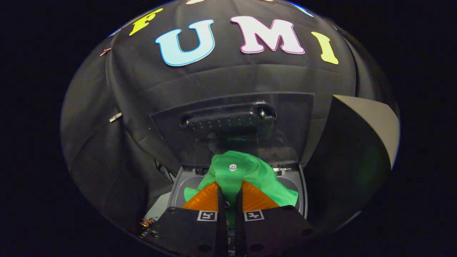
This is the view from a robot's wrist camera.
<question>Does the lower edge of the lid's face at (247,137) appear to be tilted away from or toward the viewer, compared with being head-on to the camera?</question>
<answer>away</answer>
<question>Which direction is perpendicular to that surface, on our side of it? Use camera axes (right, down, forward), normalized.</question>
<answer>(-0.14, 0.52, -0.84)</answer>
